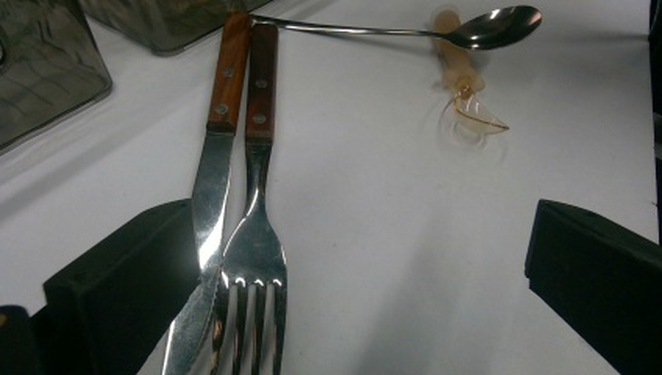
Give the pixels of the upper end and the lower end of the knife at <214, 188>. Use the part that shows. <237, 10> and <192, 373>
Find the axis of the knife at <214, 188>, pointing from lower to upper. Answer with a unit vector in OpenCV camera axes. [-0.08, -0.85, 0.53]
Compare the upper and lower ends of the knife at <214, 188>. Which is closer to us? The lower end.
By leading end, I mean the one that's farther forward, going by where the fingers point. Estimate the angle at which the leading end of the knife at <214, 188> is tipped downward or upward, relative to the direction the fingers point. Upward by 41 deg.
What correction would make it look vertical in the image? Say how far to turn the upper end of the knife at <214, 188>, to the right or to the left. Turn it to the left by 7 deg.
